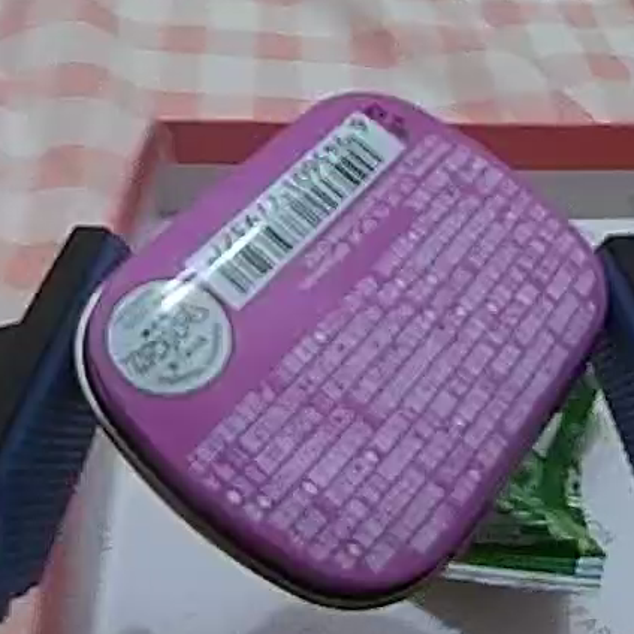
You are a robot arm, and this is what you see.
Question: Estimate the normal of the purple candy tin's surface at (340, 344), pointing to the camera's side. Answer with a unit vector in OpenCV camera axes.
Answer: (0.17, -0.42, -0.89)

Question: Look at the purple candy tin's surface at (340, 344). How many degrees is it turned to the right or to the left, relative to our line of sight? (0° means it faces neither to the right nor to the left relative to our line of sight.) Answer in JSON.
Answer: {"direction": "right", "degrees": 12}

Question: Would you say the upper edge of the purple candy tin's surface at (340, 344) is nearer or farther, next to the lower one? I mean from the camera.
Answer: farther

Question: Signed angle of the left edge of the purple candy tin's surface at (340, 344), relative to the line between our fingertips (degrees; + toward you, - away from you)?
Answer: 11

